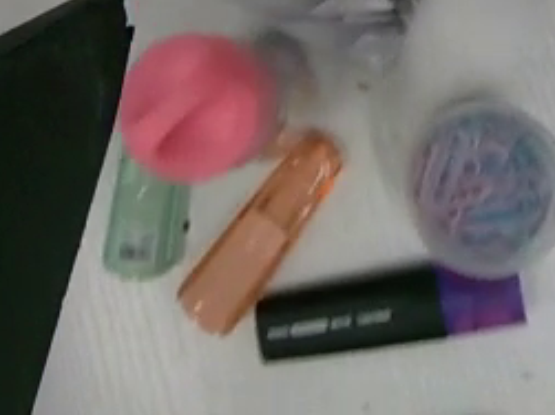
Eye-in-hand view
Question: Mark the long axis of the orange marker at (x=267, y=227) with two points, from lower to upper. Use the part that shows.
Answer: (x=199, y=324) and (x=329, y=137)

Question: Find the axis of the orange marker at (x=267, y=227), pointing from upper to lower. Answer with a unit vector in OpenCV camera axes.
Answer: x=-0.58, y=0.80, z=0.14

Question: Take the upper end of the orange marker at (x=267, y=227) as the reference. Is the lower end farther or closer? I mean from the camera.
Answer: Farther

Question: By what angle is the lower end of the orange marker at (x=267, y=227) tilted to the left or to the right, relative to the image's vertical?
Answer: Left by 35 degrees

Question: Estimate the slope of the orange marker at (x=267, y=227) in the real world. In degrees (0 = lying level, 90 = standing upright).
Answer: 4 degrees

